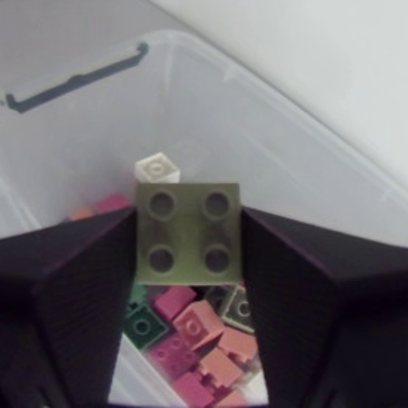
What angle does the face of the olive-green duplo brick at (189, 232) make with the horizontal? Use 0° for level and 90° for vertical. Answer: 36 degrees.
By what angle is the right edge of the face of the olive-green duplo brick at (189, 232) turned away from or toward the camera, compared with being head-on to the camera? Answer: 0 degrees.
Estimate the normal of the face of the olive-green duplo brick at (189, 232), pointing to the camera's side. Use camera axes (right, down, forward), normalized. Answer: [0.04, 0.05, -1.00]
